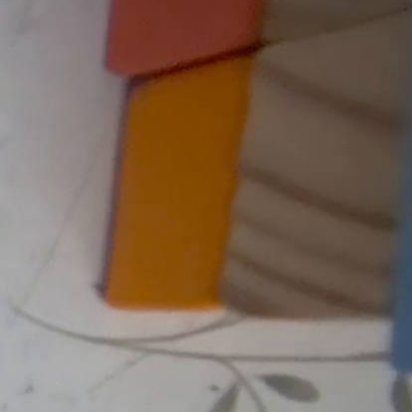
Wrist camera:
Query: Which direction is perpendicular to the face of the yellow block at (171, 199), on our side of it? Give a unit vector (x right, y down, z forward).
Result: [-0.64, 0.01, -0.77]
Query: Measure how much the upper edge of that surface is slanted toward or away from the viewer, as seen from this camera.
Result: Toward by 1 degree
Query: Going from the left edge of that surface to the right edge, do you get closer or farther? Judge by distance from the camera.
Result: Closer
